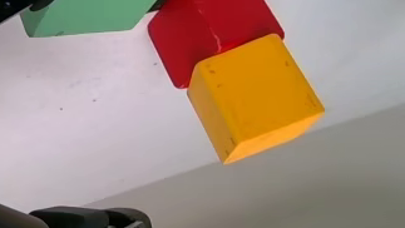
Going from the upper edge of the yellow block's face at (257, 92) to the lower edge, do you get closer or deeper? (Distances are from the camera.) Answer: Closer.
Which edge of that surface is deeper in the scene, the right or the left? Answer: Right.
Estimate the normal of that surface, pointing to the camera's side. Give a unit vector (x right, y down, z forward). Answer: [0.15, -0.32, -0.93]
